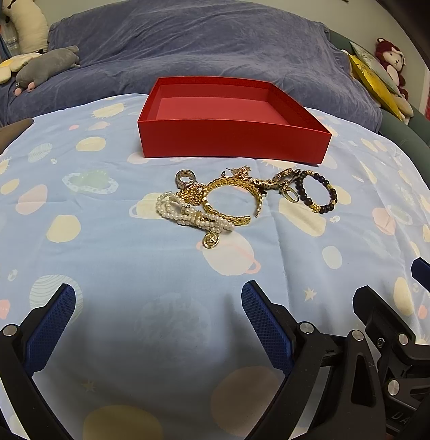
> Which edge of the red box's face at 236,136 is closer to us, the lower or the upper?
Upper
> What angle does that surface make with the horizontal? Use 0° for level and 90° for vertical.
90 degrees
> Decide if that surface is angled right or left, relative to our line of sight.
Right
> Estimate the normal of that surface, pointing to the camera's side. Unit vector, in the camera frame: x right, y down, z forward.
x=0.08, y=0.78, z=-0.62
